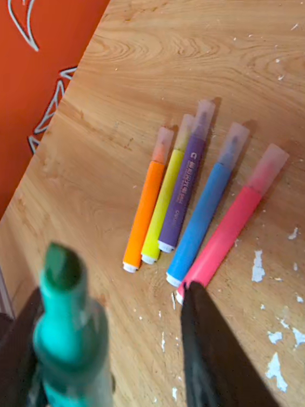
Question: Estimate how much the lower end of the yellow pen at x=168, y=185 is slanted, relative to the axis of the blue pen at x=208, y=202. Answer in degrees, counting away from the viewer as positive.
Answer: -8

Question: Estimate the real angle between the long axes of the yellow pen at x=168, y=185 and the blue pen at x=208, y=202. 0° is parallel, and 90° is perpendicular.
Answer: 12°

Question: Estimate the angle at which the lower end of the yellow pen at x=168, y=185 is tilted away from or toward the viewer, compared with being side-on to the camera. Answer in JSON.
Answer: {"direction": "toward", "degrees": 8}

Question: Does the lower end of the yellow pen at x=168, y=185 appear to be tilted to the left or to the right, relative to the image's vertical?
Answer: left

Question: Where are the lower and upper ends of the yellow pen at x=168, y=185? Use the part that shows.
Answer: x=144, y=262 and x=189, y=114

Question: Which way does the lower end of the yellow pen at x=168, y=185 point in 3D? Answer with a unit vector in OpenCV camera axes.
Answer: x=-0.33, y=0.94, z=-0.08

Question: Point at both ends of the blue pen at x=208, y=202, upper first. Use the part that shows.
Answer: x=243, y=125 and x=172, y=284

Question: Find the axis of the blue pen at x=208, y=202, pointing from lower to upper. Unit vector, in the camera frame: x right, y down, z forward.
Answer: x=0.46, y=-0.88, z=-0.07

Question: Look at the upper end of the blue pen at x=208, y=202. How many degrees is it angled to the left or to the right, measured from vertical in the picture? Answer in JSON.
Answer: {"direction": "right", "degrees": 24}

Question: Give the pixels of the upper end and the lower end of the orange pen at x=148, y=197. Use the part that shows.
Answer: x=167, y=128 and x=128, y=271

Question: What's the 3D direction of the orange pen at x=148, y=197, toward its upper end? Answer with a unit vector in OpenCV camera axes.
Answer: x=0.30, y=-0.95, z=0.12

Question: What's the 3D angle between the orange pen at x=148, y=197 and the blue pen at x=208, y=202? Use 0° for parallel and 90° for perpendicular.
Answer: 15°

